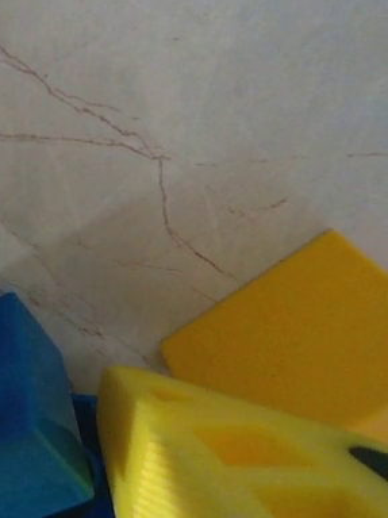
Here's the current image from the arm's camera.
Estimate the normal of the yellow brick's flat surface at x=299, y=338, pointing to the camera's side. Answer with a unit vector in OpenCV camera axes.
[-0.45, -0.44, -0.78]
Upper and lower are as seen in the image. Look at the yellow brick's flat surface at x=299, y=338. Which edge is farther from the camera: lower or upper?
The upper edge.
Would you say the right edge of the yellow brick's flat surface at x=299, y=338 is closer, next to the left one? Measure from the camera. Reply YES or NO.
YES
